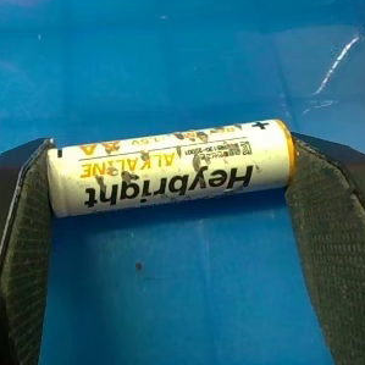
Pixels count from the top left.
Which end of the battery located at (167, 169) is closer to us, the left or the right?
the left end

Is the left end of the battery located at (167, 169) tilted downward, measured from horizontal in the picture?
yes

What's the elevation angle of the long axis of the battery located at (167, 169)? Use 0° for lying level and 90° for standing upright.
1°

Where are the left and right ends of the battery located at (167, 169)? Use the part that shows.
(48, 189) and (293, 148)

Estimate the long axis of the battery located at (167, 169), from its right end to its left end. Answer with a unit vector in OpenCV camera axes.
(-0.96, 0.18, -0.20)

